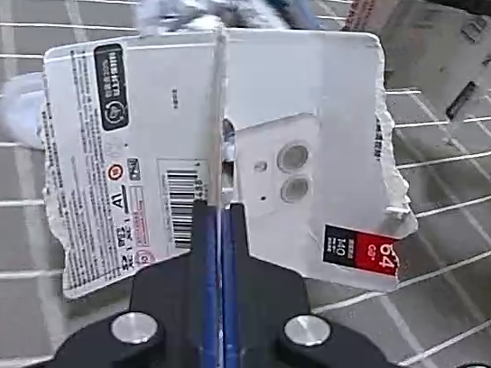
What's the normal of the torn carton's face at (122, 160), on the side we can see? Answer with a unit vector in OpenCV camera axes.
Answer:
[0.18, 0.26, -0.95]
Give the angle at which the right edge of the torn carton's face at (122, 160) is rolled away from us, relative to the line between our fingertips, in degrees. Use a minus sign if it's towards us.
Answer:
7
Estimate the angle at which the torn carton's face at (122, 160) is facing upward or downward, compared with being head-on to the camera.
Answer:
13 degrees down
